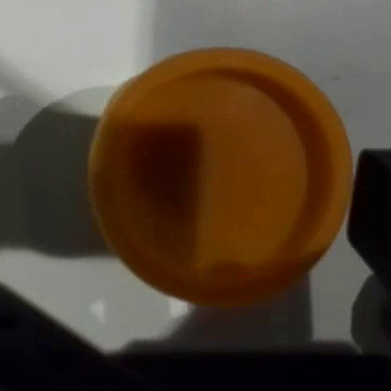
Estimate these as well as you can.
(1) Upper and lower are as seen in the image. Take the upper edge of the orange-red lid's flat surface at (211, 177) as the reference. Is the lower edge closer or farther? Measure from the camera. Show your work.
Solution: Normal (right, down, forward): (0.24, 0.16, -0.96)
Result: Farther.
